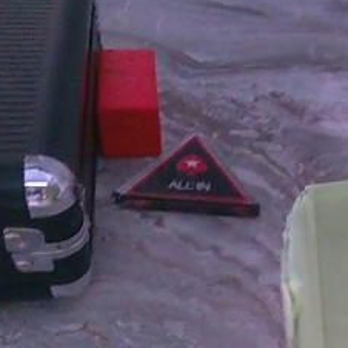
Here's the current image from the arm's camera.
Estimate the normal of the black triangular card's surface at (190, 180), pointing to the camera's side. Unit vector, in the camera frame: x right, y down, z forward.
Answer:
(-0.02, -0.79, -0.62)
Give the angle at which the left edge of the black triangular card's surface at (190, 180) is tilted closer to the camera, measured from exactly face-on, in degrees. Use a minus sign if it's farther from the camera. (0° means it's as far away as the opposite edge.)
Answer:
0
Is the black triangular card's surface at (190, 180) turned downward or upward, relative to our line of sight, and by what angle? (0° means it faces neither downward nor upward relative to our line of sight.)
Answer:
upward by 51 degrees
